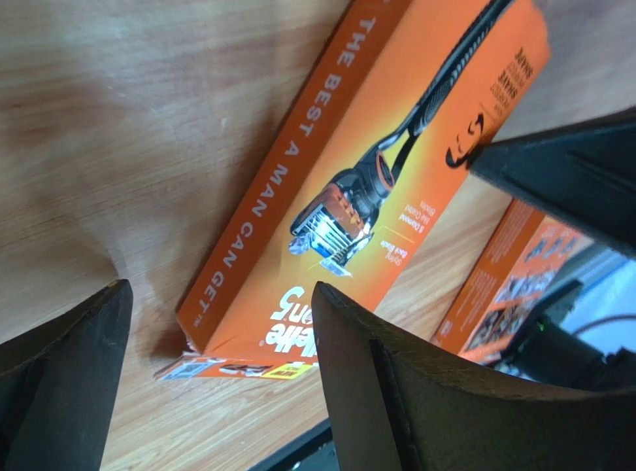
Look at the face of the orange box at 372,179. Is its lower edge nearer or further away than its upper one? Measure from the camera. further away
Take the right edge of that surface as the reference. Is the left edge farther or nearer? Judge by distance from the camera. nearer
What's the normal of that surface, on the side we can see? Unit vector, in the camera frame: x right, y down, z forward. x=0.63, y=0.47, z=-0.62
